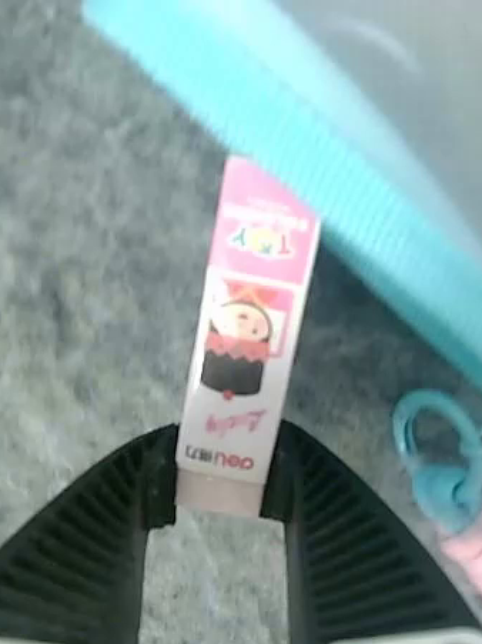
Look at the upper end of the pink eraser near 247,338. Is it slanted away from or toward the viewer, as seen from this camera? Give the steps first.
Ends: upper 280,164; lower 213,511
Axis, lower to upper (right, down, forward): [0.18, -0.95, -0.27]
Result: Toward the viewer
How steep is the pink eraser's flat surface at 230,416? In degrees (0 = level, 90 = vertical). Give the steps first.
Normal (right, down, forward): [-0.13, 0.33, -0.94]
Up: [-0.06, 0.24, -0.97]
Result: 7 deg
